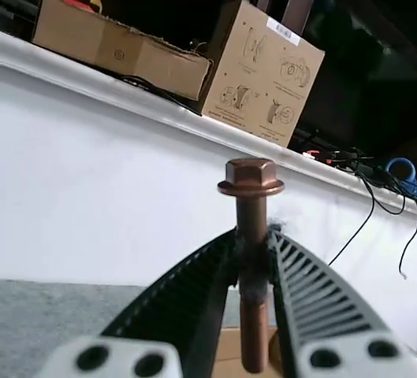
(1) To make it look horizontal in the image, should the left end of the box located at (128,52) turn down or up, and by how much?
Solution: turn it 21° down
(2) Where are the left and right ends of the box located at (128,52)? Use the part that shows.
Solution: (37,17) and (204,82)
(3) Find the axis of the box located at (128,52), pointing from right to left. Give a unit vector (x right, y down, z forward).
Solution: (-0.93, -0.25, -0.28)
